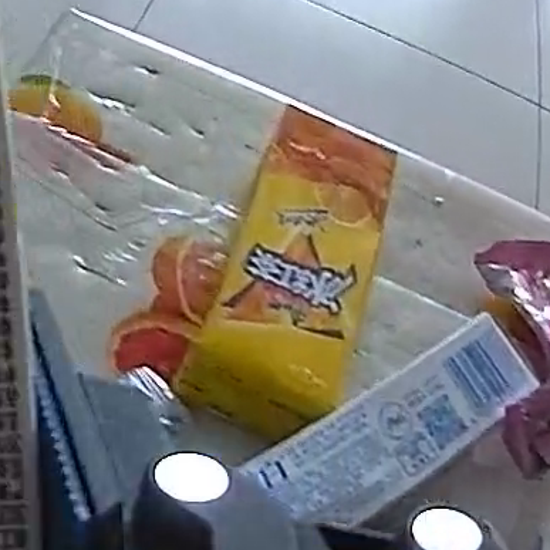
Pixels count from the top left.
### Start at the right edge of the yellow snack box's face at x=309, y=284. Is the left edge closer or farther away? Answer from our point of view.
Closer

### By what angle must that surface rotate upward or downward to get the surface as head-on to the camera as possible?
Turn it 35° down

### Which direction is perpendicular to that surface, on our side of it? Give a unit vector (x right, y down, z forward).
x=0.34, y=-0.54, z=-0.77

